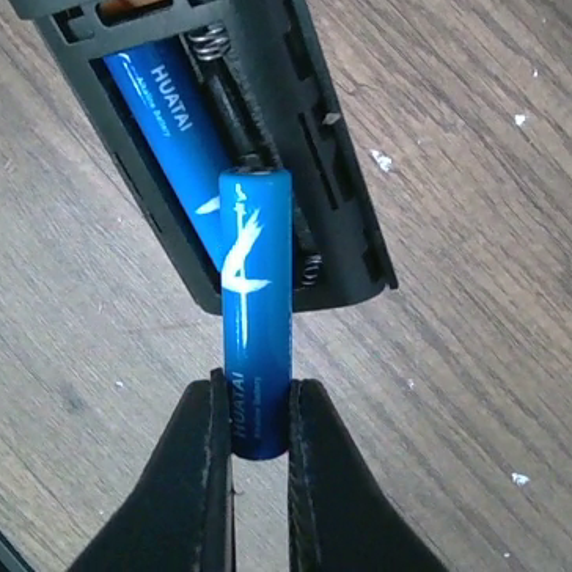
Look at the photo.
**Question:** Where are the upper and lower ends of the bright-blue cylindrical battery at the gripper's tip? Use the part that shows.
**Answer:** column 256, row 170 and column 257, row 459

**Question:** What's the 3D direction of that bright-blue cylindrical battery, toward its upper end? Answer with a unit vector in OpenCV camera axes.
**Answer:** (0.01, -0.93, -0.37)

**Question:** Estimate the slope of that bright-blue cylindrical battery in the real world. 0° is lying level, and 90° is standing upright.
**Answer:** 4 deg

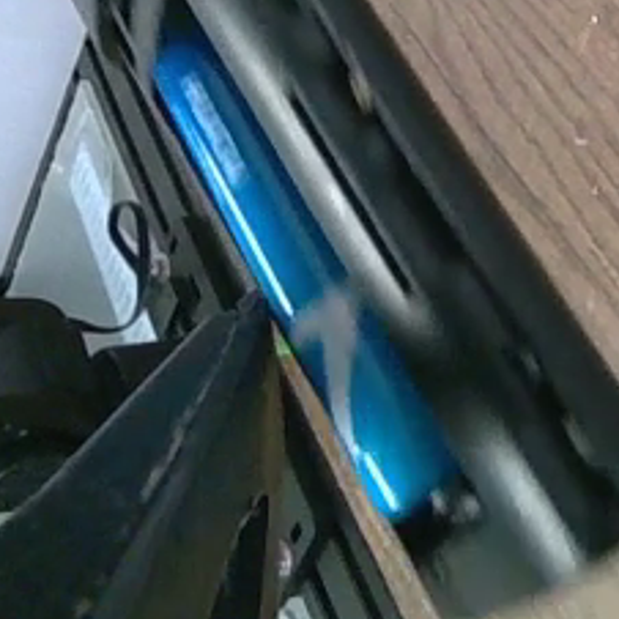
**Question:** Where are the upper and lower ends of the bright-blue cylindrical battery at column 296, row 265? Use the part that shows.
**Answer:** column 165, row 44 and column 434, row 497

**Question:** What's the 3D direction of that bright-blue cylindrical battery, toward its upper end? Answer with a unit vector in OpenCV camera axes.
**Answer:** (-0.50, -0.81, 0.31)

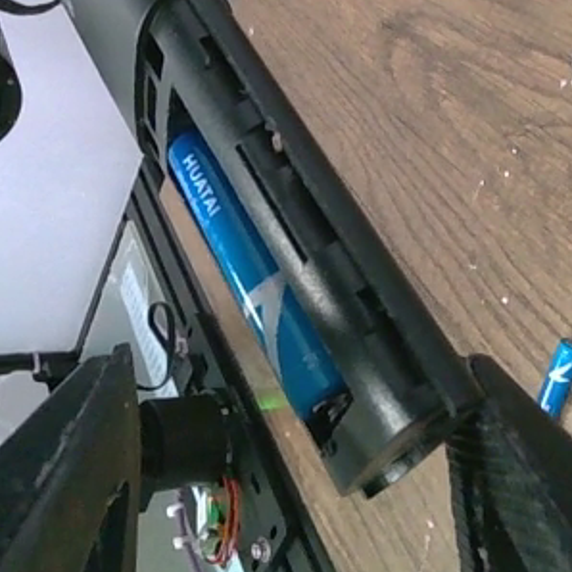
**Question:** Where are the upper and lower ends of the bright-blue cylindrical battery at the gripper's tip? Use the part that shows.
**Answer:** column 178, row 136 and column 328, row 408

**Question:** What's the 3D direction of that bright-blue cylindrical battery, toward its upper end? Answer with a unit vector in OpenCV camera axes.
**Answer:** (-0.45, -0.77, 0.45)

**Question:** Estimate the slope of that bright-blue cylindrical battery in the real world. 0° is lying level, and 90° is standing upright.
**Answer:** 8 deg

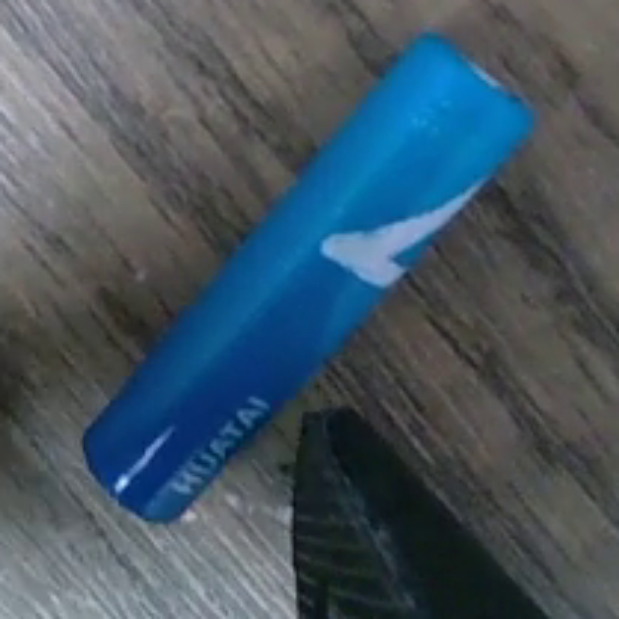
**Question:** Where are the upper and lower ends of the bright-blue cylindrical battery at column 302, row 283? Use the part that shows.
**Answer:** column 484, row 72 and column 115, row 497

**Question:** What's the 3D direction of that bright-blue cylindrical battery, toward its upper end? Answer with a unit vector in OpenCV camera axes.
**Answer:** (0.63, -0.71, -0.31)

